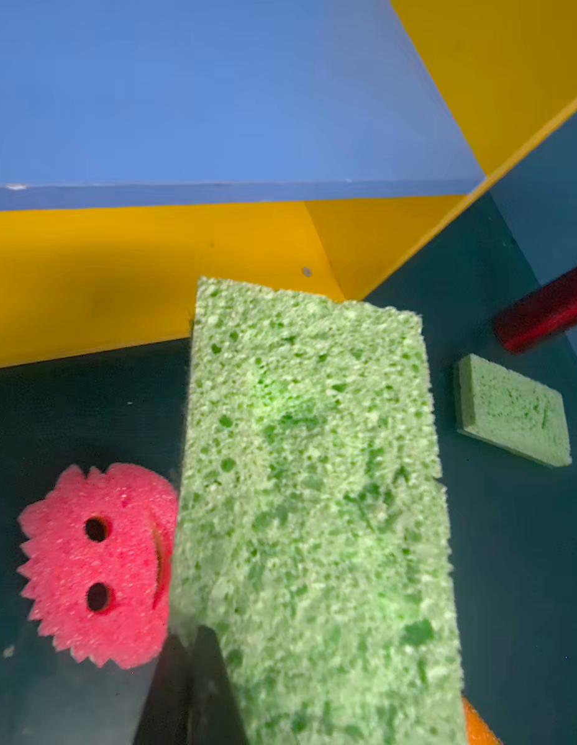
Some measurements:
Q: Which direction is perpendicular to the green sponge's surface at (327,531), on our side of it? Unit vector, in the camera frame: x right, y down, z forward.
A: [0.27, -0.48, -0.83]
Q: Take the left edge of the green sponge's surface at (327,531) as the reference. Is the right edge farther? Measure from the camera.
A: yes
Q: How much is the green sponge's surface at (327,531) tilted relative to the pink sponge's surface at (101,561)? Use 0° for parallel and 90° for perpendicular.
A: 15 degrees
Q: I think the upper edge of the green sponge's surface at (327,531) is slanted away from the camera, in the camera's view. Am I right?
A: yes
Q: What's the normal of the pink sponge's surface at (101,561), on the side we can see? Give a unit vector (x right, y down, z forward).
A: [0.50, -0.39, -0.77]
